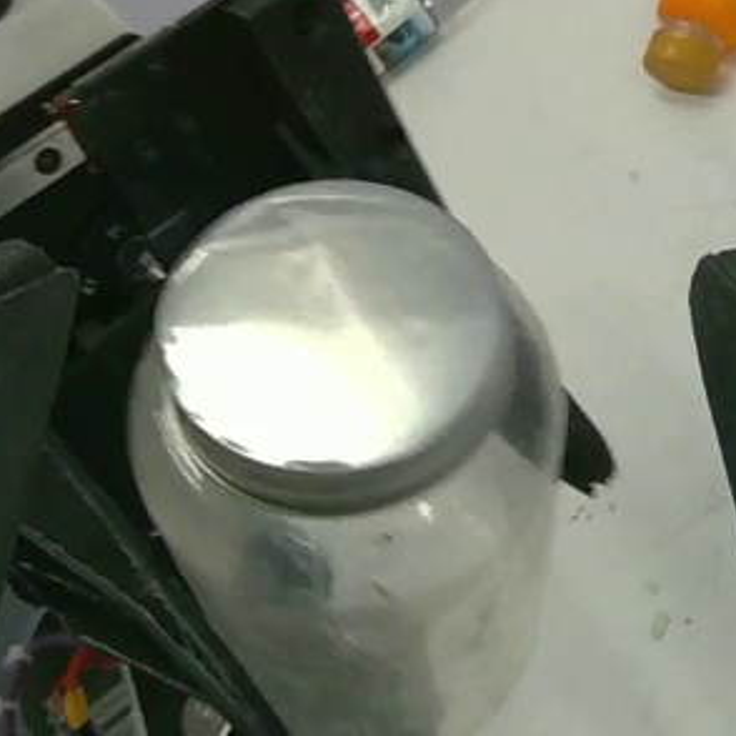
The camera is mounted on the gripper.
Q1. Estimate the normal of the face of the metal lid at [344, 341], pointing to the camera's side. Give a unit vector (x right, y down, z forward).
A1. (-0.11, -0.48, -0.87)

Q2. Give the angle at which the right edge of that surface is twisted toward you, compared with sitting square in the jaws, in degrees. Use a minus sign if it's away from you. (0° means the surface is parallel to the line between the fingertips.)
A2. 5

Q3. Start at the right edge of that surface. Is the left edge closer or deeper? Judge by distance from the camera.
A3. deeper

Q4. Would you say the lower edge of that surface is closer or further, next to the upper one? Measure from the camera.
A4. closer

